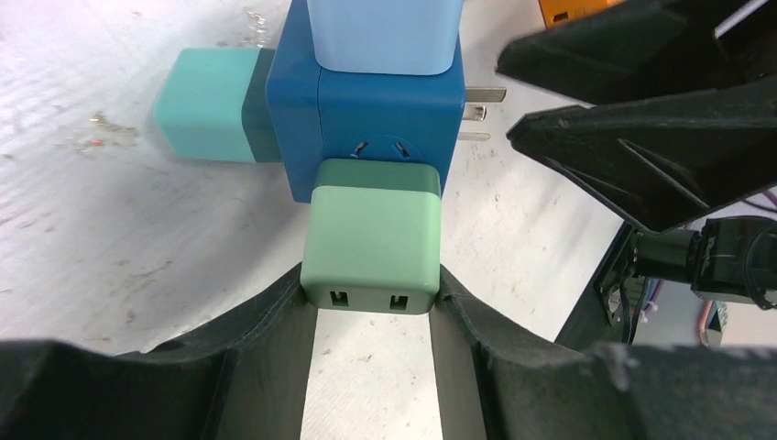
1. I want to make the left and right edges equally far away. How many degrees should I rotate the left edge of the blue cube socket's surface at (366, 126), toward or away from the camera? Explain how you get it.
Normal (right, down, forward): (-0.05, 0.82, -0.57)
Result: Turn it toward the camera by 6°
